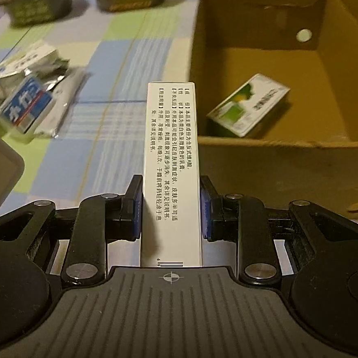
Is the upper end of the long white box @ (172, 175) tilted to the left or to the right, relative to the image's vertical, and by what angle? 0 deg
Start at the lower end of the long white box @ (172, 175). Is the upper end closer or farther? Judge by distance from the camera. farther
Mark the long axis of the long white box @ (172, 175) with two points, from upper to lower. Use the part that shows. (172, 82) and (171, 267)
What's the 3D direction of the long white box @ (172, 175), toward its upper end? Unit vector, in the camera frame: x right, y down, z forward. x=-0.01, y=-0.93, z=0.37
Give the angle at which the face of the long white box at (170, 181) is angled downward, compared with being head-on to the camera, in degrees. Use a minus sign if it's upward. -21
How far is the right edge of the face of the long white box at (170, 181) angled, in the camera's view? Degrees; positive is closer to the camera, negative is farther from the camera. 2
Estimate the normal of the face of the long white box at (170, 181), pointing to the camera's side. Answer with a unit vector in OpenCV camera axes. x=-0.01, y=-0.37, z=-0.93
